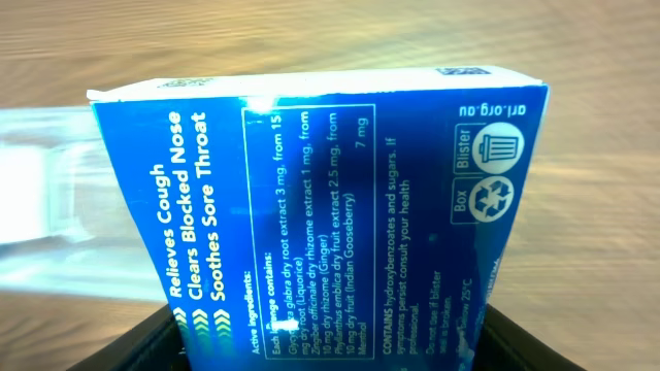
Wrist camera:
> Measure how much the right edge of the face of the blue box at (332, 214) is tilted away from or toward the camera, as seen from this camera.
Toward by 2 degrees.
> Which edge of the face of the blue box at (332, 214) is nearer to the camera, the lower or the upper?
Upper.
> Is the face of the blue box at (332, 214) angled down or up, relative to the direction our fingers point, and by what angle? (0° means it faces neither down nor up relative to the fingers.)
Up by 3 degrees.
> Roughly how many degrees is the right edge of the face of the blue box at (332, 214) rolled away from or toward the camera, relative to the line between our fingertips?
Toward by 2 degrees.
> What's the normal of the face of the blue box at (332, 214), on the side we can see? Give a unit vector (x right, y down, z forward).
[-0.04, 0.37, -0.93]
